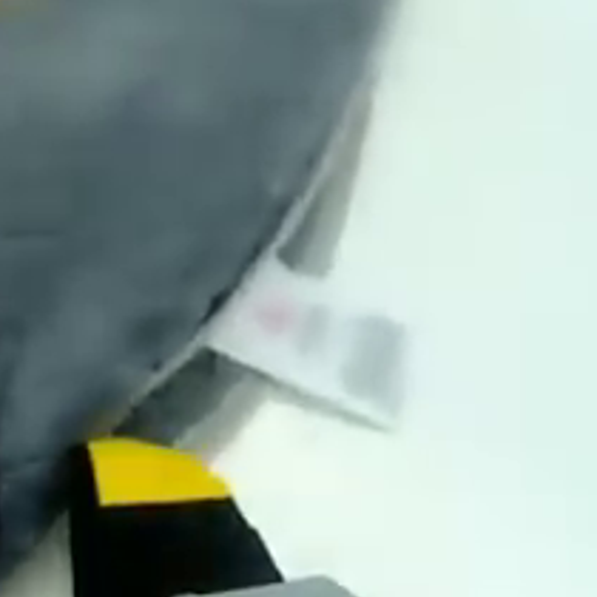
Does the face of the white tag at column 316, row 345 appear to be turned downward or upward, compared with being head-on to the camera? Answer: up
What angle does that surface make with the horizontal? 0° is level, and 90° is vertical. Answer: 1°
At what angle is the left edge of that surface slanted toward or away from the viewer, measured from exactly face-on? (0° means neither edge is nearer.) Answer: toward by 7°
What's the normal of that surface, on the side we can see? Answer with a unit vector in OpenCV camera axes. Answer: x=0.08, y=-0.59, z=-0.80
